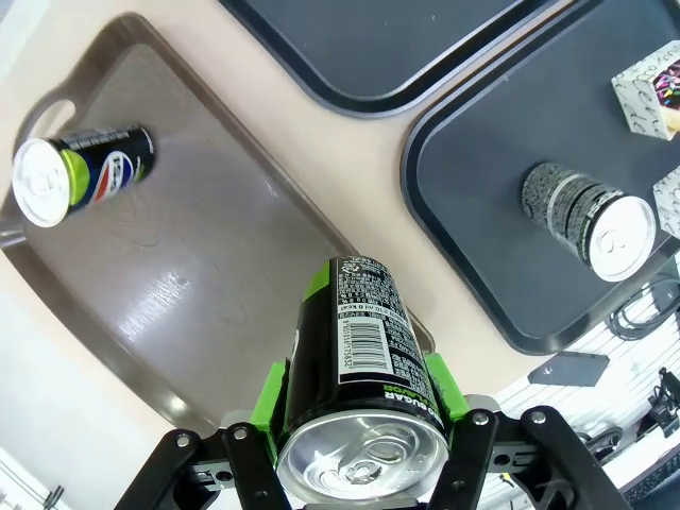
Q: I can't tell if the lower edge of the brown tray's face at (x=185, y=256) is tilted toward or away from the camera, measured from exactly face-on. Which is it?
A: Away
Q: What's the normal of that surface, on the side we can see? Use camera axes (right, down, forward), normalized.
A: x=-0.03, y=0.40, z=-0.92
